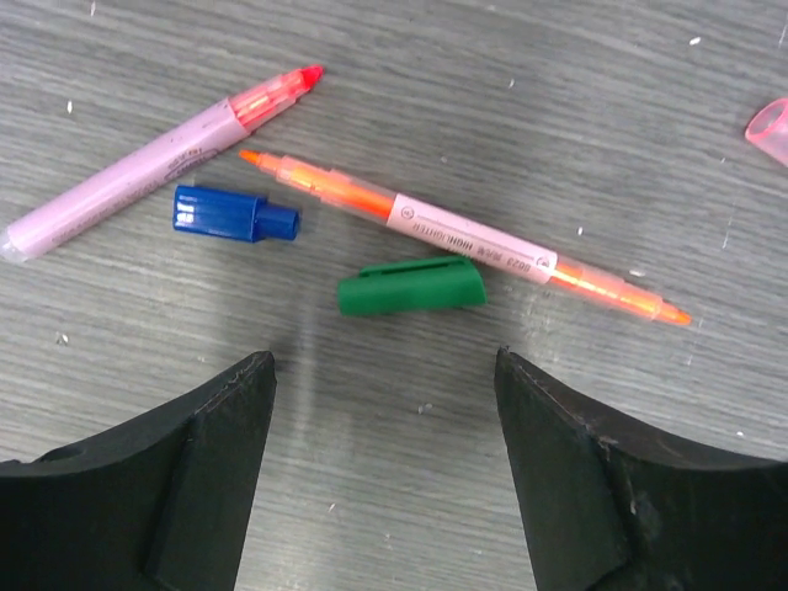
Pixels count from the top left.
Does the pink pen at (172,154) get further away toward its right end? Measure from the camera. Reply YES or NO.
NO
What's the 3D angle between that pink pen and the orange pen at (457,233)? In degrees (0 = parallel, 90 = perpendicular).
47 deg
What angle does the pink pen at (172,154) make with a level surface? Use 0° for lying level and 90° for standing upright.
1 deg
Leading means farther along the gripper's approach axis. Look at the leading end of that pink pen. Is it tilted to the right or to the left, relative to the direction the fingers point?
to the right
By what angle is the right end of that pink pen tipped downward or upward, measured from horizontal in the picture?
30 deg upward
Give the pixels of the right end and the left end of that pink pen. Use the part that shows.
(322,69) and (0,252)
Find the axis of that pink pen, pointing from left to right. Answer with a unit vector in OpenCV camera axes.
x=0.89, y=-0.45, z=-0.08
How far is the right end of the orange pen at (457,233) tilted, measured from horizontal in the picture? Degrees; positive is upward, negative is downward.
-20
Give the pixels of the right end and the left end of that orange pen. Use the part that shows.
(690,321) and (240,153)
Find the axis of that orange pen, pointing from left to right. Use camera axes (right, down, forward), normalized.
x=0.94, y=0.34, z=0.07
